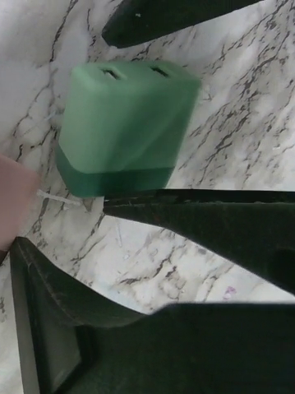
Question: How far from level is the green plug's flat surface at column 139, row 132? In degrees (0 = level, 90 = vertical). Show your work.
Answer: Normal (right, down, forward): [0.48, 0.49, -0.73]
Up: [0.51, 0.18, -0.84]
Result: 19 deg

